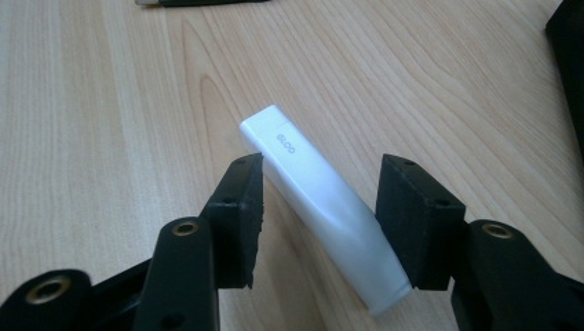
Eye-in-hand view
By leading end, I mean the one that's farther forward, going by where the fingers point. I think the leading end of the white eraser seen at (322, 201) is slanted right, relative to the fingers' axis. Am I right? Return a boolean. False
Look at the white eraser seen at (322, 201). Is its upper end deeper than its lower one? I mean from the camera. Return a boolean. True
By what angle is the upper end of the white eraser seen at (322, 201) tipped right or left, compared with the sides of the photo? Left by 36 deg.
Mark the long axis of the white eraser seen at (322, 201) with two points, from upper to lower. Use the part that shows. (256, 111) and (396, 301)
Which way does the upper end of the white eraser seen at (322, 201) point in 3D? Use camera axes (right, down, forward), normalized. x=-0.55, y=-0.75, z=0.37
